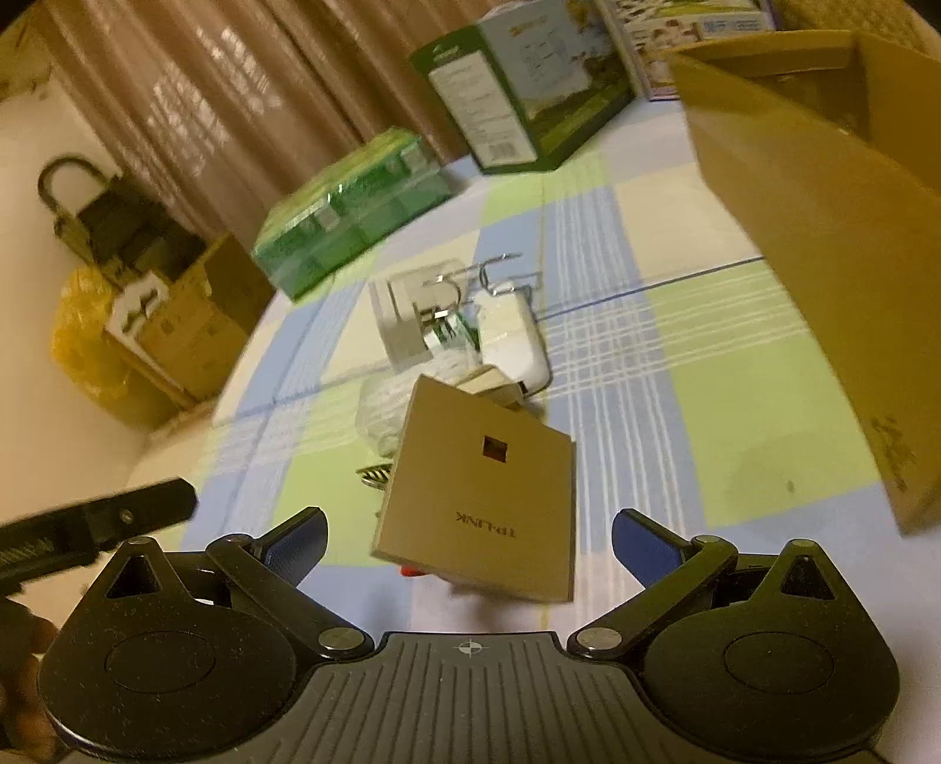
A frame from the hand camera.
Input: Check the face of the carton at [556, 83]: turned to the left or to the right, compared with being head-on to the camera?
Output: right
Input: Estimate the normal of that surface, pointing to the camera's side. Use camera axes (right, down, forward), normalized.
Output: x=0.65, y=0.26, z=-0.72
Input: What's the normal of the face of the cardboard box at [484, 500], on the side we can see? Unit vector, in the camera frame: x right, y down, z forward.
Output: x=0.39, y=-0.53, z=-0.75
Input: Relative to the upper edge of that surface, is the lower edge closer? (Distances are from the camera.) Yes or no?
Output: yes
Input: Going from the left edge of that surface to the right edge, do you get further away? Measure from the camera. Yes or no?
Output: yes
